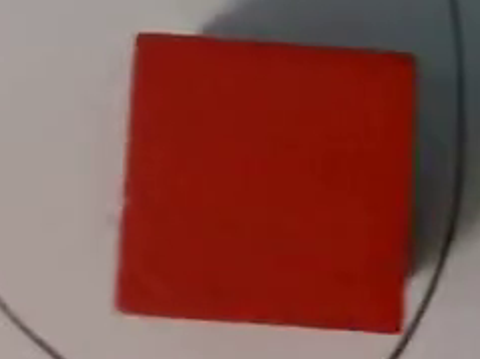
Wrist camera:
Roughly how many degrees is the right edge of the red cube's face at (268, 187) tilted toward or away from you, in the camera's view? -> toward by 7 degrees
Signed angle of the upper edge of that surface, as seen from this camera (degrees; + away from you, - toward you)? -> -5
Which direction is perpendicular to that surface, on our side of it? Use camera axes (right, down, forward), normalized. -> (-0.14, 0.08, -0.99)
